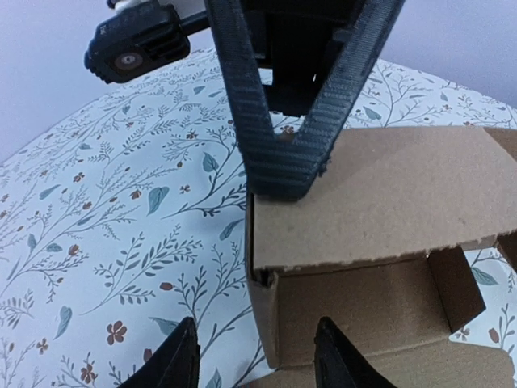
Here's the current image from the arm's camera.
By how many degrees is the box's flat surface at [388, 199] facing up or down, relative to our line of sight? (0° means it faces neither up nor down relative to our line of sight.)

46° up.

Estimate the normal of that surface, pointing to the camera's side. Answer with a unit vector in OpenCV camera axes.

x=-0.10, y=-0.71, z=-0.70

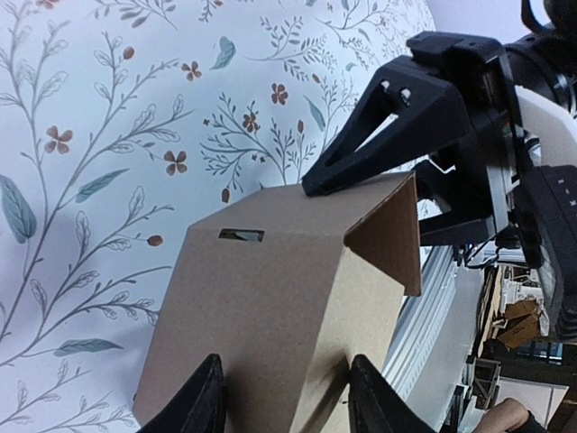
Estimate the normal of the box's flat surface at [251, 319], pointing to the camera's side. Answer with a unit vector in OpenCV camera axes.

x=-0.65, y=-0.40, z=-0.65

